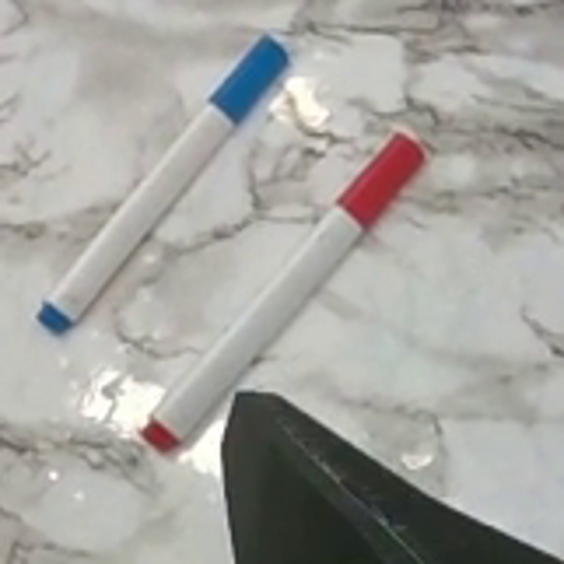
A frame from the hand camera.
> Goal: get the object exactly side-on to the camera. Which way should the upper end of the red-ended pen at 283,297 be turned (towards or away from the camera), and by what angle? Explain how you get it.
Ends: upper 417,141; lower 153,447
Axis, lower to upper (right, down, forward): x=0.64, y=-0.76, z=0.15
Result: Turn it towards the camera by 8 deg
